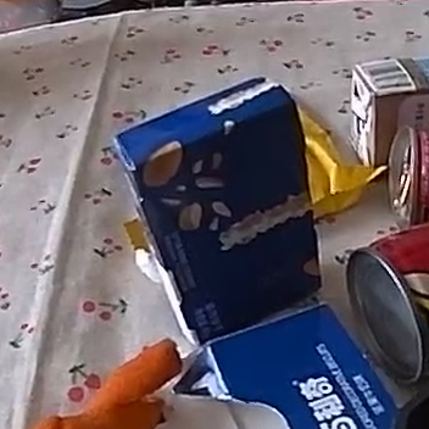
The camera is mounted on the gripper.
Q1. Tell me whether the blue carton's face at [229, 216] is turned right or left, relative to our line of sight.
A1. Right

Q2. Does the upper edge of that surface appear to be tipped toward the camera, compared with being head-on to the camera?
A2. Yes

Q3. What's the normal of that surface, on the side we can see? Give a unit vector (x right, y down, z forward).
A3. x=0.36, y=0.51, z=-0.78

